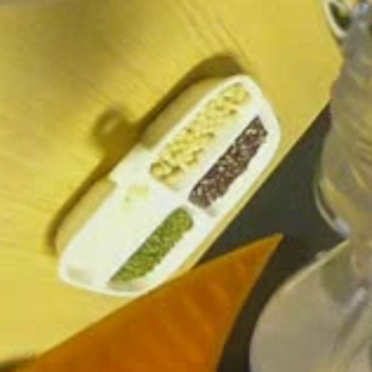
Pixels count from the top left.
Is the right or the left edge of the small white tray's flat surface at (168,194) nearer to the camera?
The left edge.
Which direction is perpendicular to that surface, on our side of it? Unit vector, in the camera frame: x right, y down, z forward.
[0.72, 0.52, -0.46]
